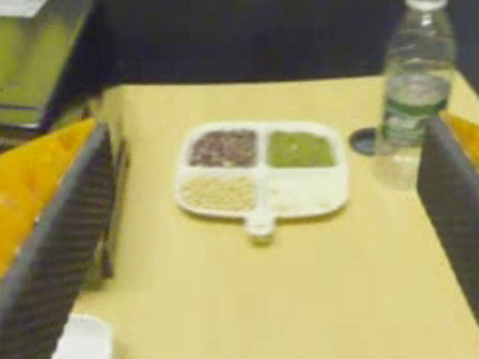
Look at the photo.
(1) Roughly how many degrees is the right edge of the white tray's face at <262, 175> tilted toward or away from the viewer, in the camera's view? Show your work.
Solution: Normal (right, down, forward): x=-0.06, y=-0.73, z=-0.68
Result: 3° toward
